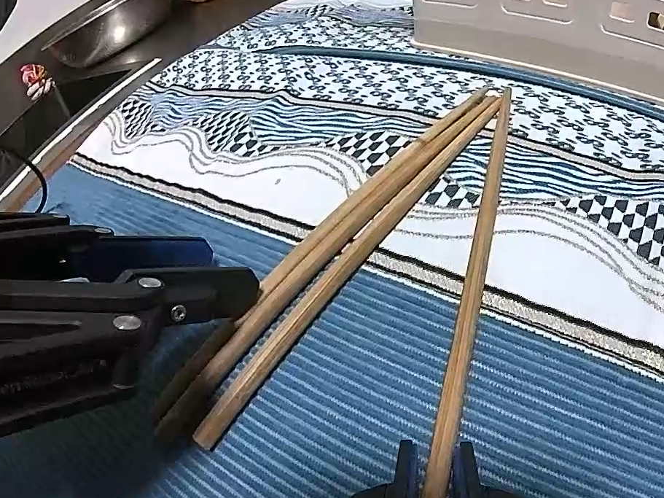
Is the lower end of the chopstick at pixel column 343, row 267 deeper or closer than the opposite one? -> closer
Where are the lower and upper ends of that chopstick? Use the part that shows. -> column 200, row 446 and column 502, row 102
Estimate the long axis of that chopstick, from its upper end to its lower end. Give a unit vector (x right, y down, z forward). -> (-0.61, 0.66, -0.43)
